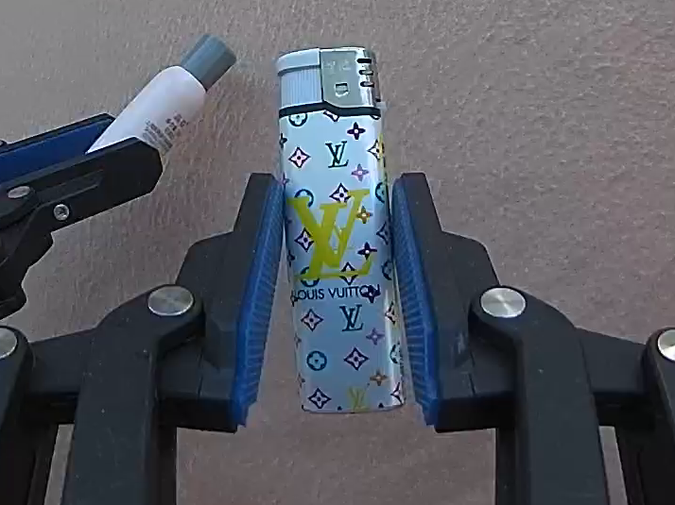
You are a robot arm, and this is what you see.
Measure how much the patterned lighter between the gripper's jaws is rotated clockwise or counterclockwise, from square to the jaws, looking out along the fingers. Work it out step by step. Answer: Ends: upper 327,47; lower 352,414
Axis, lower to upper (right, down, forward): [-0.07, -1.00, 0.01]
Fingers: [-0.01, -0.58, 0.81]
Result: 5° counterclockwise.
